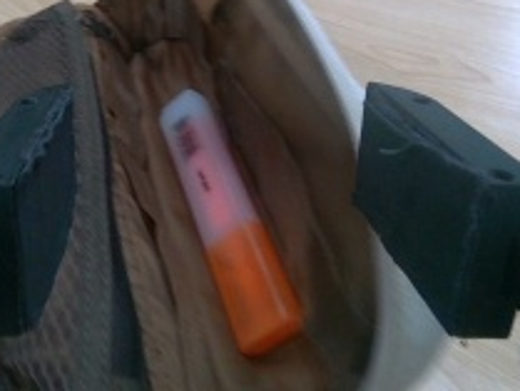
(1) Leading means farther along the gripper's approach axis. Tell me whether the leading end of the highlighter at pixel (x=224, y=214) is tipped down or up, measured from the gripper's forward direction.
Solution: Up.
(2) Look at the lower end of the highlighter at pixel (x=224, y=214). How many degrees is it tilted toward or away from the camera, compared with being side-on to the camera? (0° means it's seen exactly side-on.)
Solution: 31 degrees toward.
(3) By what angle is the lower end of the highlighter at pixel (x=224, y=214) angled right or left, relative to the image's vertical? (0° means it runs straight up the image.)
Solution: 22 degrees right.
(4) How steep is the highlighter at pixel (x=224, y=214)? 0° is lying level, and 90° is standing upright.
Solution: 3 degrees.
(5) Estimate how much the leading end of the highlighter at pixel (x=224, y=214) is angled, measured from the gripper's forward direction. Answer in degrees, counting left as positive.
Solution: 17
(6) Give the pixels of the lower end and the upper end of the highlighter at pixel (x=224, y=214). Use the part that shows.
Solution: (x=277, y=349) and (x=176, y=94)
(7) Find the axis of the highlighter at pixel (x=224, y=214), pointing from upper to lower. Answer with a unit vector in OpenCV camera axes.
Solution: (0.36, 0.79, -0.50)
